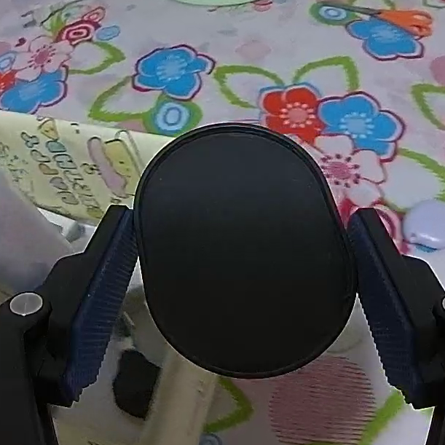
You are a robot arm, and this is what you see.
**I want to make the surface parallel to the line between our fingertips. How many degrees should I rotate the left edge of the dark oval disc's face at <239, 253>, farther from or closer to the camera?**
turn it 3° closer to the camera

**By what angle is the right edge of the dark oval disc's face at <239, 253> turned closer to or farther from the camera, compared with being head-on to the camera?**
3° closer to the camera

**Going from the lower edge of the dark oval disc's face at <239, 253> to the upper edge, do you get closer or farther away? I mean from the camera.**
farther away

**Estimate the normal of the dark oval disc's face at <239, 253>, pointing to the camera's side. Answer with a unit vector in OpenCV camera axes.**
[-0.08, -0.39, -0.92]

